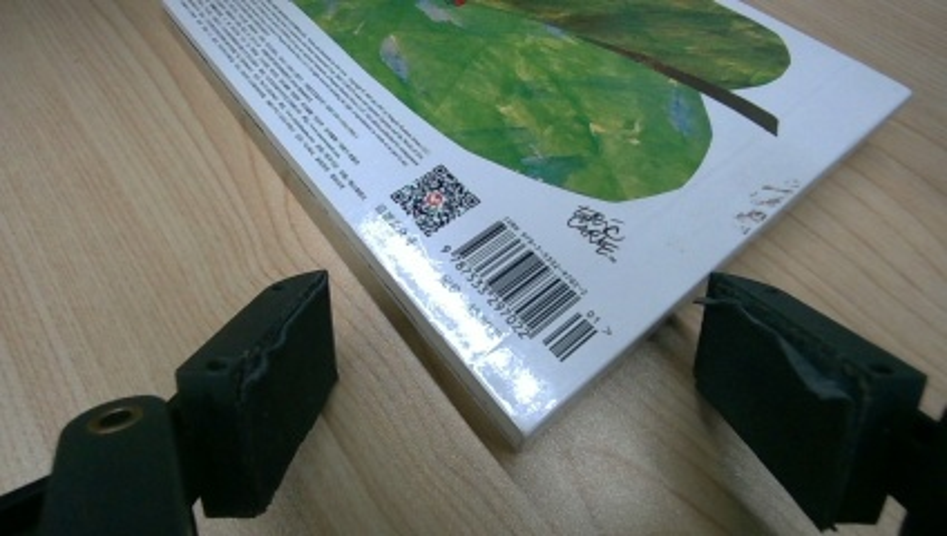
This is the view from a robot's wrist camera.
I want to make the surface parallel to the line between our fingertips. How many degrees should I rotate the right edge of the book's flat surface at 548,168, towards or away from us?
Turn it away from us by 1 degree
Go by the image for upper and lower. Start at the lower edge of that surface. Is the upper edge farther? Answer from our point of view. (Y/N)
Y
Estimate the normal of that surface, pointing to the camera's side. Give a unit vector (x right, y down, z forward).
x=-0.01, y=-0.48, z=-0.88
